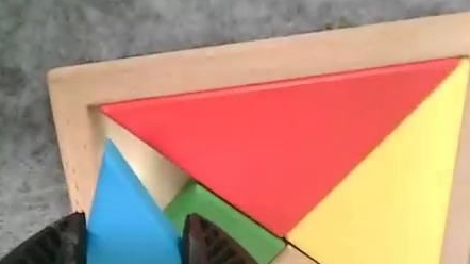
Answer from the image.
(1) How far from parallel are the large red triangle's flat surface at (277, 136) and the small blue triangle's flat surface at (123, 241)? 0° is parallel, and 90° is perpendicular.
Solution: 8°.
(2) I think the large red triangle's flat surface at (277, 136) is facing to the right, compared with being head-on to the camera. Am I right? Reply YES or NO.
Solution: YES
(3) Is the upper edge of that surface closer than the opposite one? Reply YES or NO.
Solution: YES
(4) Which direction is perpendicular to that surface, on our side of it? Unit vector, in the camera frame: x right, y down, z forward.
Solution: [0.22, 0.30, -0.93]
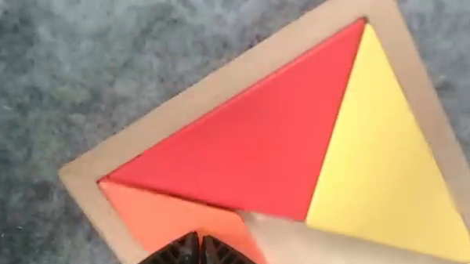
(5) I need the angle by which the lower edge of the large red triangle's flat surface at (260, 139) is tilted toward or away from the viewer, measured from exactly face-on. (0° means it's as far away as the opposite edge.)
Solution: Away by 4°.
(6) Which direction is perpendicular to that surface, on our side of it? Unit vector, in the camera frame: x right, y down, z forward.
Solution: [0.05, 0.06, -1.00]
